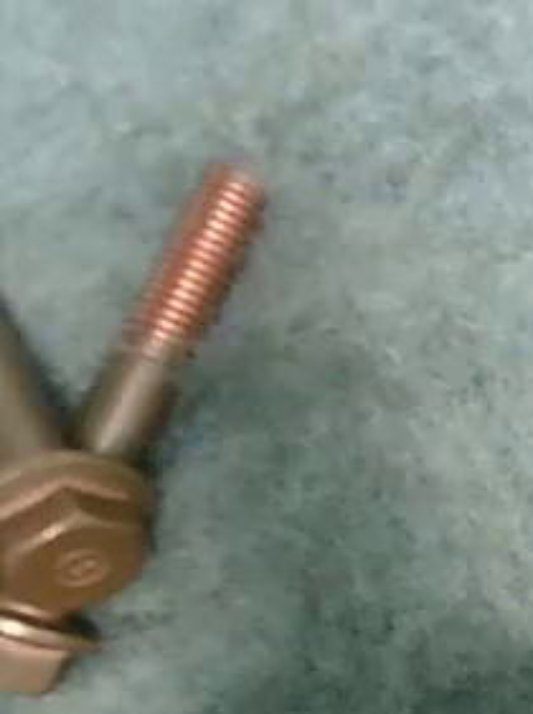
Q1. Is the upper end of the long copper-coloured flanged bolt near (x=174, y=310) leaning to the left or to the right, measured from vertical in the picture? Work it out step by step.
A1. Ends: upper (x=242, y=169); lower (x=105, y=456)
Result: To the right

